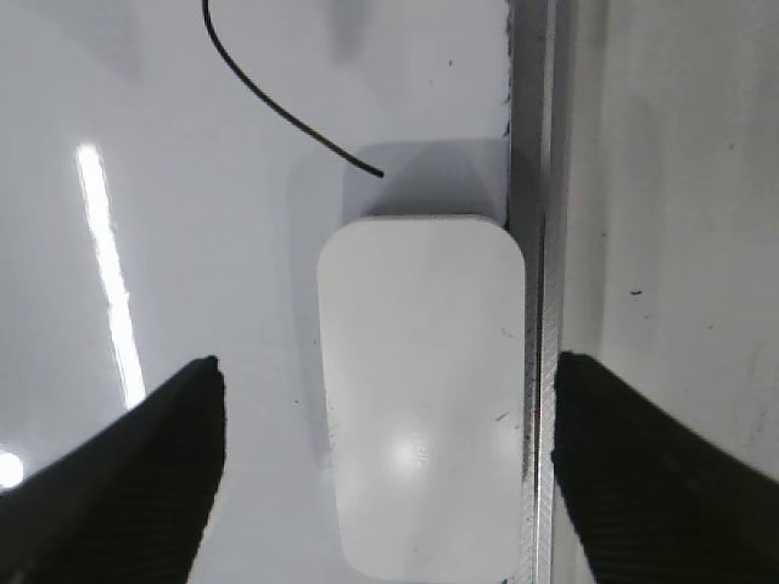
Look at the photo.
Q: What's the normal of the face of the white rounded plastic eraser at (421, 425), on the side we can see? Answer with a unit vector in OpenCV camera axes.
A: [-0.15, 0.36, -0.92]
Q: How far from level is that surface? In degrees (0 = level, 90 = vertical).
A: 2 deg
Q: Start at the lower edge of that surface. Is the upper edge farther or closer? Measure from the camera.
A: closer
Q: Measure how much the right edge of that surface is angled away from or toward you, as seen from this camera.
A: toward by 7 deg
